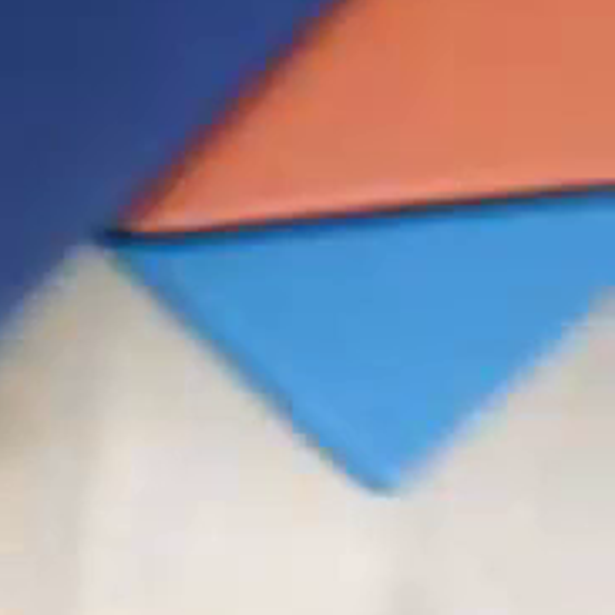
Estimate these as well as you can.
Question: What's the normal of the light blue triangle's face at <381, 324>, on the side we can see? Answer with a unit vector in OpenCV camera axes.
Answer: x=0.41, y=0.29, z=-0.87

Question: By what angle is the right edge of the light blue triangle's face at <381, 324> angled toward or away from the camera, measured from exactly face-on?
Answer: away by 28°

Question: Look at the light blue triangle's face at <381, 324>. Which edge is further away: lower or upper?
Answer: lower

